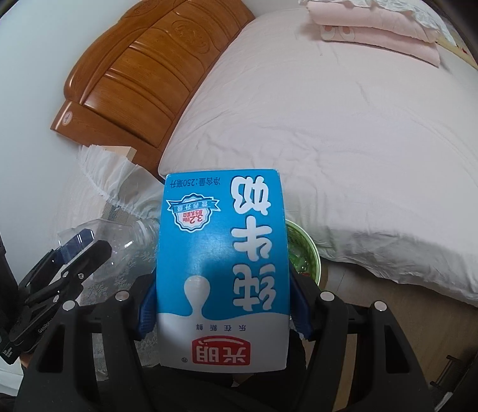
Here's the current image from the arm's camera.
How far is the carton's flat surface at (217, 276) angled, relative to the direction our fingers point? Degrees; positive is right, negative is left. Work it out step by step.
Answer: Normal (right, down, forward): (-0.01, -0.36, -0.93)
Fingers: (-0.08, -0.24, 0.97)
Result: -6
